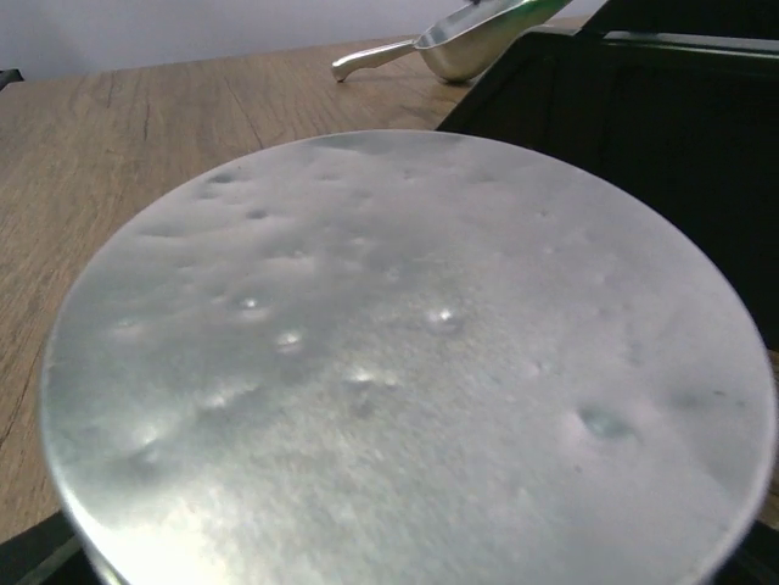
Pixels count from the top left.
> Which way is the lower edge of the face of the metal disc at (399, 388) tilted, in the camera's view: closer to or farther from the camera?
closer
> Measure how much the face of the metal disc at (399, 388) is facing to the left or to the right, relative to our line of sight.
1 degree right
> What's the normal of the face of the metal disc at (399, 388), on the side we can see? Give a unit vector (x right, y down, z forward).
(0.00, -0.71, -0.70)
